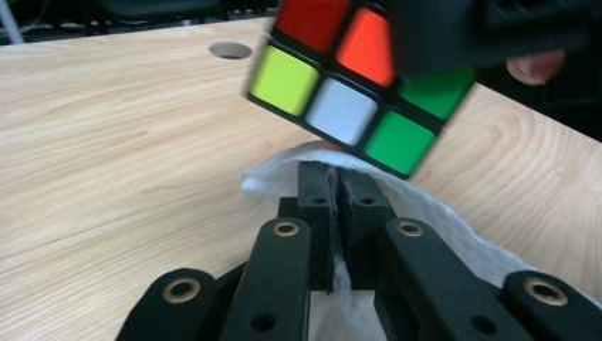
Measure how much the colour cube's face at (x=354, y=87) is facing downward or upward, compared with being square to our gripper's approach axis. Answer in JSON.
{"direction": "down", "degrees": 7}
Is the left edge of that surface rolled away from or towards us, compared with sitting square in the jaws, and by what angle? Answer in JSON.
{"direction": "away", "degrees": 9}
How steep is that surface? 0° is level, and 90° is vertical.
73 deg.
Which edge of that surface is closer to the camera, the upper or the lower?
The upper edge.
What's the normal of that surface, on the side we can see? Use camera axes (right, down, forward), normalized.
x=-0.16, y=0.40, z=-0.90
